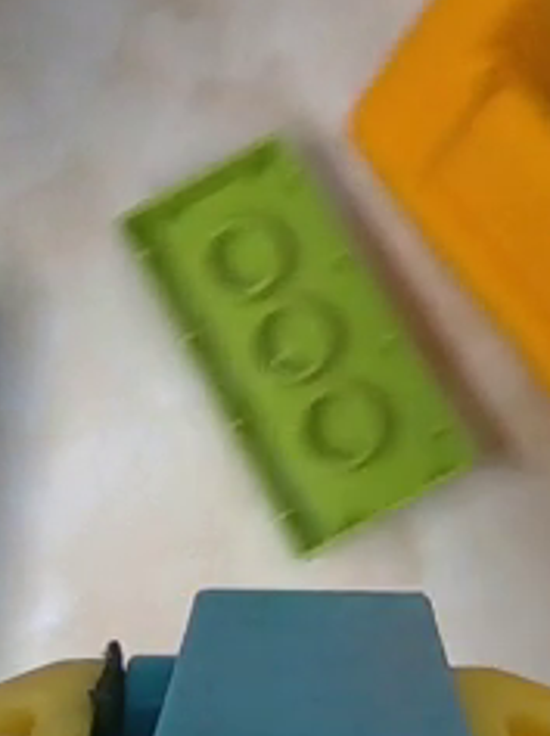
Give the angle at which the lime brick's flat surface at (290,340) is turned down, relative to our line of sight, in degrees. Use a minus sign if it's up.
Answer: -13
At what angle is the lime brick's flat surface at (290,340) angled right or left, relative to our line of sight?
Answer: 4 deg left
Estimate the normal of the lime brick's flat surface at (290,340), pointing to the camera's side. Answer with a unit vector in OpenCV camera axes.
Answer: x=-0.08, y=-0.20, z=-0.98
